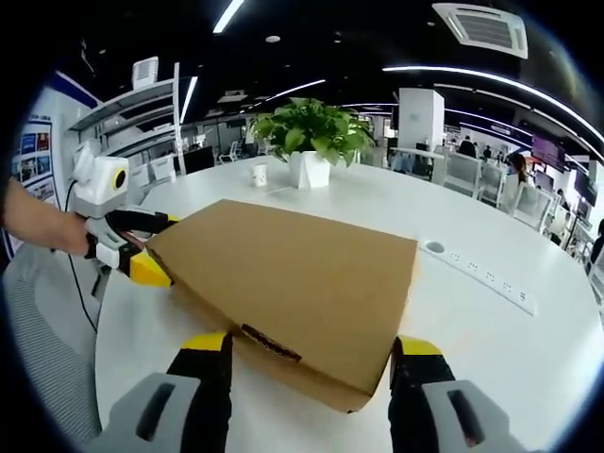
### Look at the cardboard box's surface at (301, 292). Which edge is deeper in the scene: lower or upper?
The upper edge.

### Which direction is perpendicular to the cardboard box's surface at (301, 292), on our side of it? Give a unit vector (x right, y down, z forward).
[-0.07, -0.86, -0.50]

